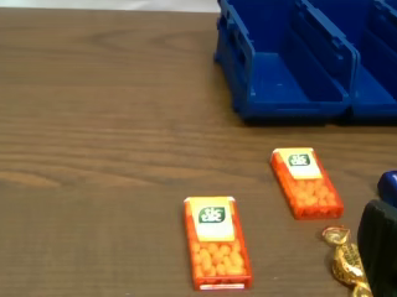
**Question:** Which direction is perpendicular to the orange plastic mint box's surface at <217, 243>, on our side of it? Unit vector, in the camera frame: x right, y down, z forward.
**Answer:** (0.09, -0.71, -0.70)

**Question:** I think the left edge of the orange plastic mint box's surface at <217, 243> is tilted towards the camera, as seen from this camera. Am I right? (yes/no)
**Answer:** Yes.

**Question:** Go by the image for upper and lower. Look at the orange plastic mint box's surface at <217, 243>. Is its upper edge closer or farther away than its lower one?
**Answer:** Farther away.

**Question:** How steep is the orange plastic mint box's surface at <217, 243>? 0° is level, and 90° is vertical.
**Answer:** 2 degrees.

